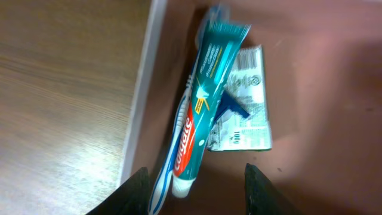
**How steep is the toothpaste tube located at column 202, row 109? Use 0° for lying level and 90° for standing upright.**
8 degrees.

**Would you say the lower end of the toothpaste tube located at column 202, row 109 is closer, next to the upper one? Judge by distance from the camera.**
No.

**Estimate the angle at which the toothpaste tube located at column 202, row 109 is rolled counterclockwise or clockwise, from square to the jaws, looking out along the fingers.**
14 degrees clockwise.

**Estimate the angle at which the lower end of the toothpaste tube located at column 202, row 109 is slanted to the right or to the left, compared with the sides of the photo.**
16 degrees to the left.

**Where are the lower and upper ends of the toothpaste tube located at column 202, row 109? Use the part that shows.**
column 177, row 197 and column 227, row 19

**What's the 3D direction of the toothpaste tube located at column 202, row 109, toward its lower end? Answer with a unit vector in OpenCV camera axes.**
[-0.24, 0.92, 0.31]

